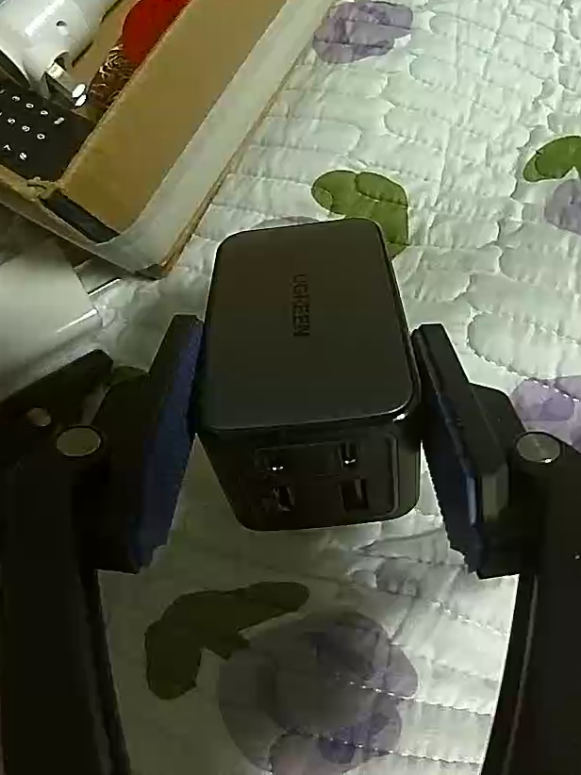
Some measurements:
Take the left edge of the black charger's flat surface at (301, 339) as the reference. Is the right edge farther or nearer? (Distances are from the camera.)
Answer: Nearer
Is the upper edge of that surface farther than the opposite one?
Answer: Yes
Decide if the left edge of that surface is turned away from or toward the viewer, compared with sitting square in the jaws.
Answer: Away from the viewer
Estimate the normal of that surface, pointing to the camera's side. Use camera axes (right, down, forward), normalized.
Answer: x=-0.16, y=-0.67, z=-0.73
